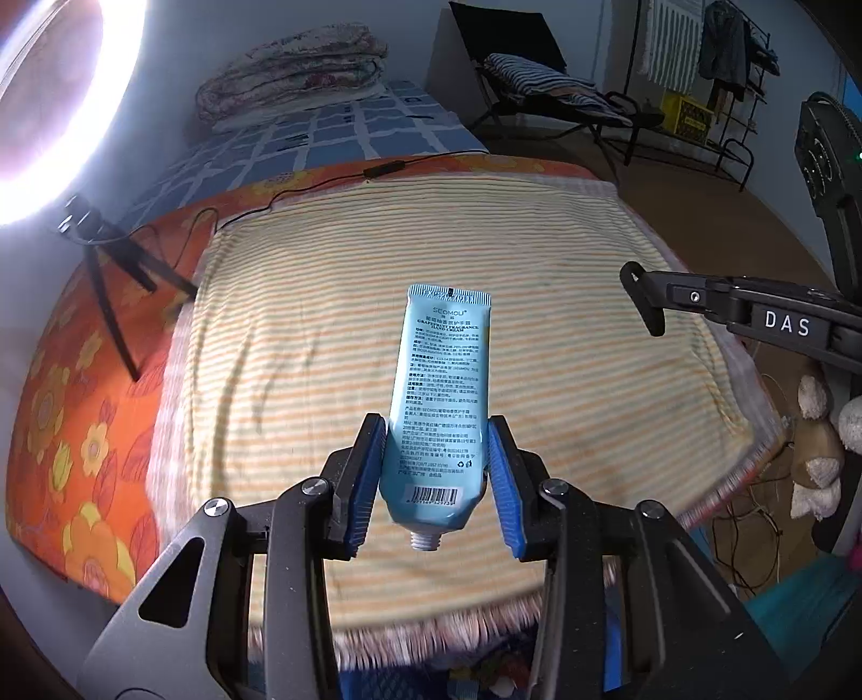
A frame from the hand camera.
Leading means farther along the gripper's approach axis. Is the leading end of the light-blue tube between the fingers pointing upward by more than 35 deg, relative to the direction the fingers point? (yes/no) yes
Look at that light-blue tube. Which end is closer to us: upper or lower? lower
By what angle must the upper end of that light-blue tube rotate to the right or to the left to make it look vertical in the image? turn it left by 5 deg
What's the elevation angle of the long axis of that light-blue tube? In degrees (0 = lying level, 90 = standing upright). 6 deg
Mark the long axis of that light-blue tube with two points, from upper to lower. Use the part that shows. 449,286 and 428,551
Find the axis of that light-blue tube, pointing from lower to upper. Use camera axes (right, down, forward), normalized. (0.09, -0.88, 0.47)
